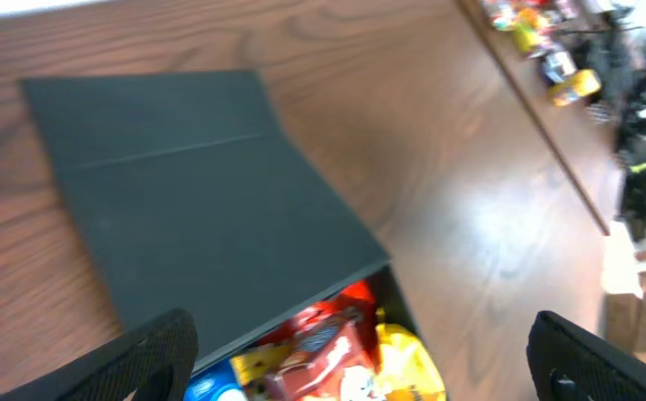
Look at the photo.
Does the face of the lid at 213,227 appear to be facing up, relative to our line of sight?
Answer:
yep
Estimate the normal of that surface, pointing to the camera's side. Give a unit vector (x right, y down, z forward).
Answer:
(0.20, -0.65, -0.73)
